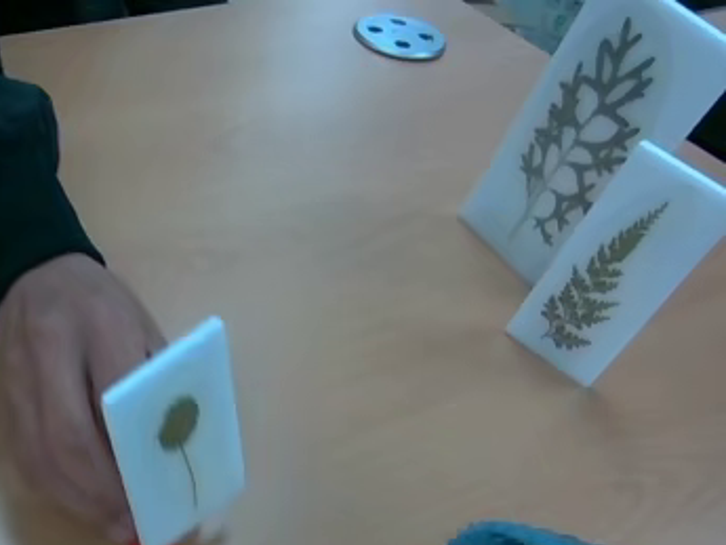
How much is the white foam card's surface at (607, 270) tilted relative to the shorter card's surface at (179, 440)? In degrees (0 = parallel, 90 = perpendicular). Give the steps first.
Normal (right, down, forward): (-0.54, 0.23, -0.81)
Other normal: (0.79, 0.23, -0.57)
Result: 85 degrees
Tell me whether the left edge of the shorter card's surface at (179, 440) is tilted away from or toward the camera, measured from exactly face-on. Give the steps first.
Normal (right, down, forward): (0.79, 0.23, -0.57)
Result: toward
